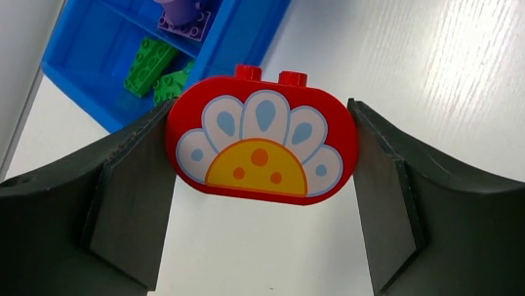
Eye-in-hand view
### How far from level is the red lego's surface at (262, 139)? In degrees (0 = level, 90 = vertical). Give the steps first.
Normal (right, down, forward): (-0.01, 0.16, -0.99)
Up: (-0.49, 0.01, -0.87)
Result: 30°

